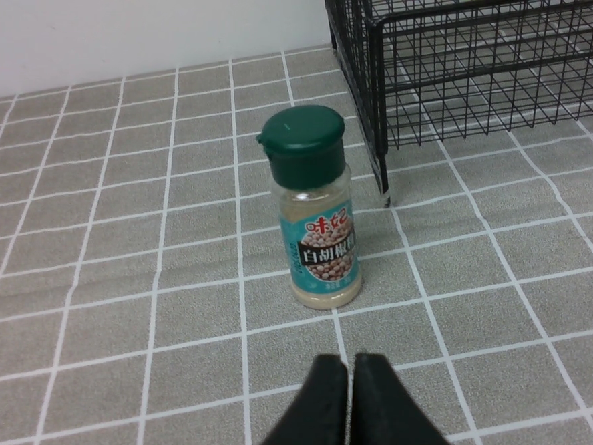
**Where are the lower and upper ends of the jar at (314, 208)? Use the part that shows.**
(330, 308) and (299, 106)

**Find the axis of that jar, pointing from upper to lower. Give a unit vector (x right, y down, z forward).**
x=0.14, y=0.78, z=0.61

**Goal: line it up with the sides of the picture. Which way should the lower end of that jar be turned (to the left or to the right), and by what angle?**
Turn it to the left by 9°.

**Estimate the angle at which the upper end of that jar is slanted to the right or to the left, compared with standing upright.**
0°.

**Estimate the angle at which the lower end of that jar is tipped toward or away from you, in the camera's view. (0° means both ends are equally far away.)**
Away from me by 38°.

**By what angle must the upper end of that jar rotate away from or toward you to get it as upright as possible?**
Turn it toward me by 2°.

